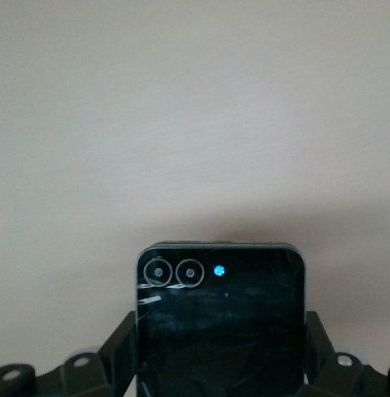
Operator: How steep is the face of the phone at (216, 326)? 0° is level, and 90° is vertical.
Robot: 7 degrees
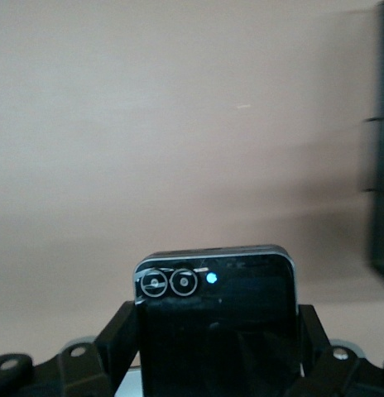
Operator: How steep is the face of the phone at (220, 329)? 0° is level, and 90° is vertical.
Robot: 8 degrees
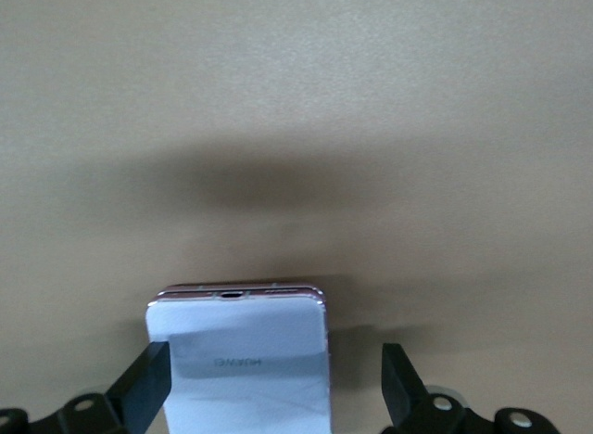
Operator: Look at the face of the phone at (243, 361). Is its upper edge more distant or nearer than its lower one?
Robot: Nearer
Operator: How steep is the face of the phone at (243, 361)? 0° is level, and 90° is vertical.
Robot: 2 degrees
